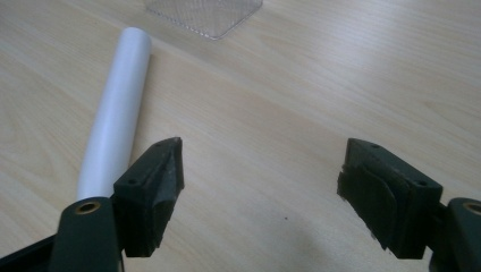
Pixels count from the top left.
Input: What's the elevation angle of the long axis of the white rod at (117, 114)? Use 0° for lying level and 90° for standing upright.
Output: 4°
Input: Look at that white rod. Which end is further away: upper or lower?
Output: the upper end
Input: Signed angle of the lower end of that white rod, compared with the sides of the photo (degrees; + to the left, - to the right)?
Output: 14
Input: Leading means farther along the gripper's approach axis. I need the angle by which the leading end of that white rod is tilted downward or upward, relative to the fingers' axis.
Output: upward by 44°
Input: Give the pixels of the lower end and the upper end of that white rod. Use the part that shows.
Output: (95, 201) and (138, 29)
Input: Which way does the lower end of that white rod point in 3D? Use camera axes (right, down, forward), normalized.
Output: [0.02, 0.89, -0.46]
